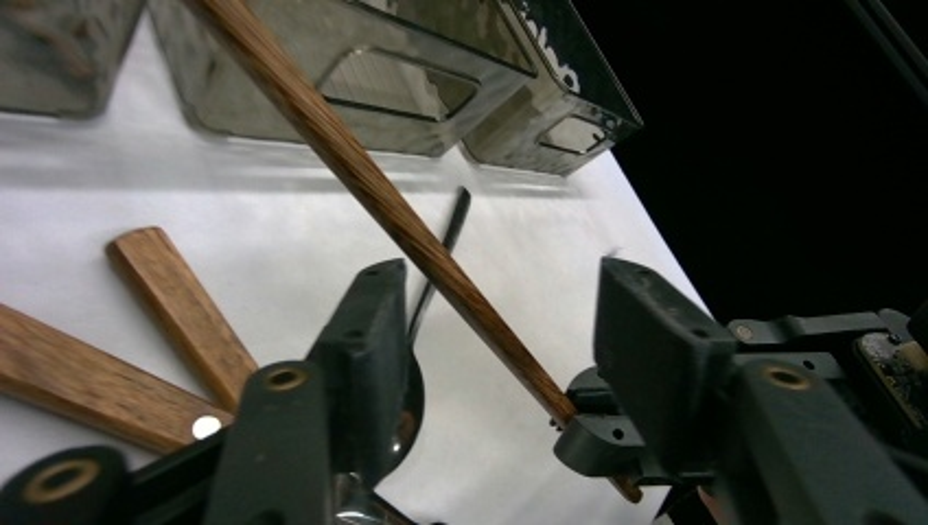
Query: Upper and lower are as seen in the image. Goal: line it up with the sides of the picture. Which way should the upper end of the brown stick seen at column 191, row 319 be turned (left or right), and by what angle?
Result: Turn it 36° right.
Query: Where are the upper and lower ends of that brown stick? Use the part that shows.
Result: column 128, row 233 and column 249, row 399
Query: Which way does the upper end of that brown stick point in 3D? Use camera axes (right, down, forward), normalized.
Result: x=-0.58, y=-0.82, z=-0.03
